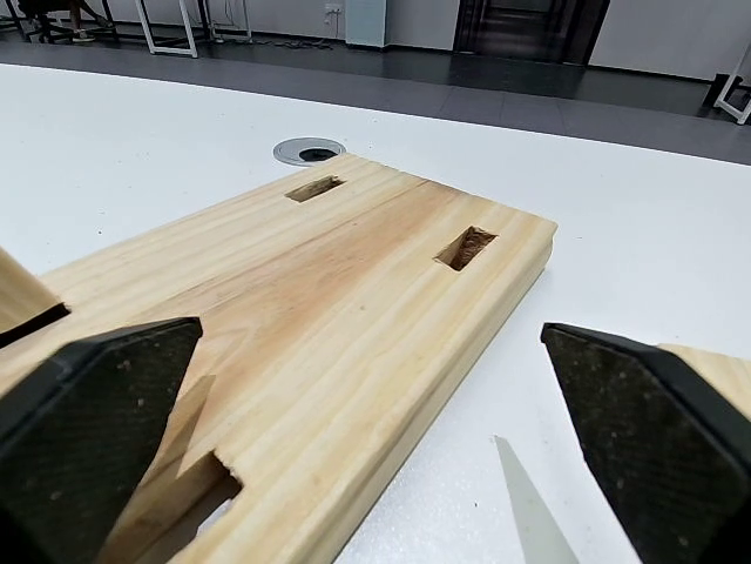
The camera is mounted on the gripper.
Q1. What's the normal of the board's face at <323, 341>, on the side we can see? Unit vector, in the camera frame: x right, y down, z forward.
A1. (0.05, -0.76, -0.65)

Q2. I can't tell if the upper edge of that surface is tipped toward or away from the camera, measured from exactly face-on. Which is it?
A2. away

